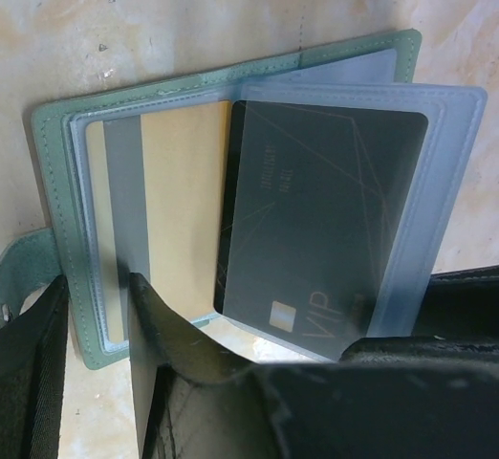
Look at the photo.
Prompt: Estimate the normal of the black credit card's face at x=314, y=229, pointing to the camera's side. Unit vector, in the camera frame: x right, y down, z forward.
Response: [-0.44, 0.27, -0.86]

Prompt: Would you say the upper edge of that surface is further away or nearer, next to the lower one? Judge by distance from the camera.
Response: nearer

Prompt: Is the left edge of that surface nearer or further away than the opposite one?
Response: further away

